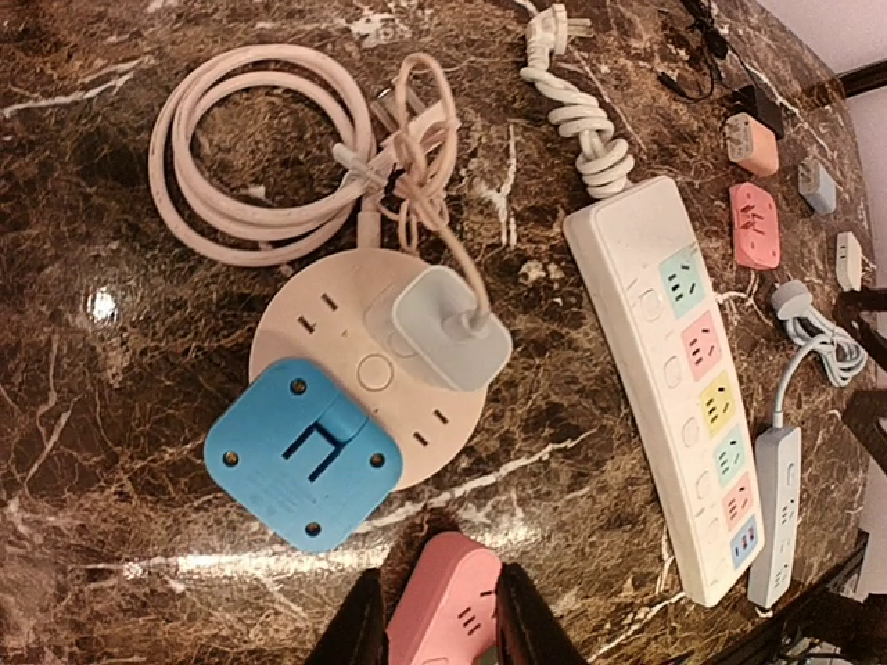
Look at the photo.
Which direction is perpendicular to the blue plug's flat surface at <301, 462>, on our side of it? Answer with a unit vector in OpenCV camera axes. [0.36, -0.02, -0.93]
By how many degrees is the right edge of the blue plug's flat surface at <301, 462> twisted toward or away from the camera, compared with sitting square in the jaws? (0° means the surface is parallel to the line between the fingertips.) 21 degrees away
